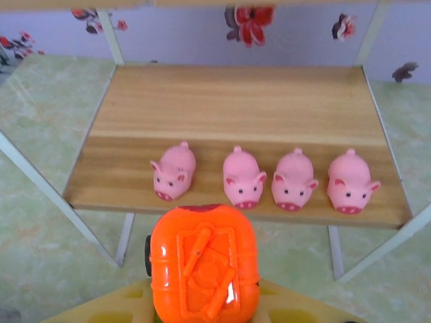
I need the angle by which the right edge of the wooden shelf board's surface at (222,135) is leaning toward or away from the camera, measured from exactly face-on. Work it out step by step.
Normal (right, down, forward): (-0.02, -0.61, -0.79)
Result: 0 deg

